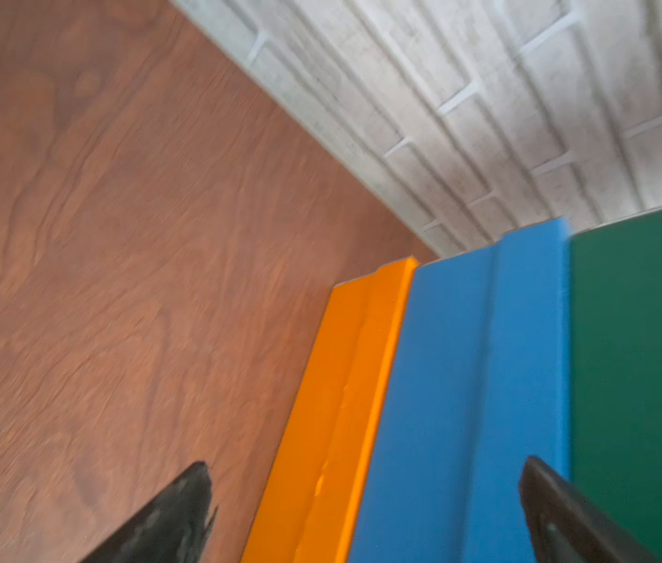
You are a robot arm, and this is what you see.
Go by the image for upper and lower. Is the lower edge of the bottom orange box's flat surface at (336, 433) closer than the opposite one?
Yes.
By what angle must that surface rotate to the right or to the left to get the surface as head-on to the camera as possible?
Turn it right by 53 degrees.
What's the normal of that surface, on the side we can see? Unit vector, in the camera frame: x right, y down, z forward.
(-0.77, -0.49, -0.41)
